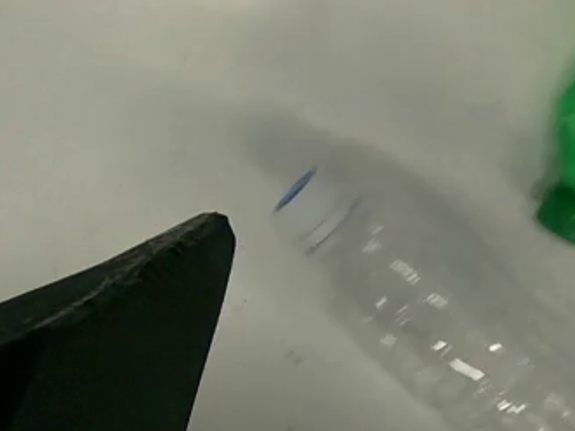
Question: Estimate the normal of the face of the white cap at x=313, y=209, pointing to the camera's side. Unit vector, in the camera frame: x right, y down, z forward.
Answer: x=0.00, y=0.31, z=-0.95

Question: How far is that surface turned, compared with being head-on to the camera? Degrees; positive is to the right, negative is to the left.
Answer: 2

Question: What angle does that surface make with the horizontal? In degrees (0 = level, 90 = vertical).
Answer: 1°

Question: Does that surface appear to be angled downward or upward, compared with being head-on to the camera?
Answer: Down

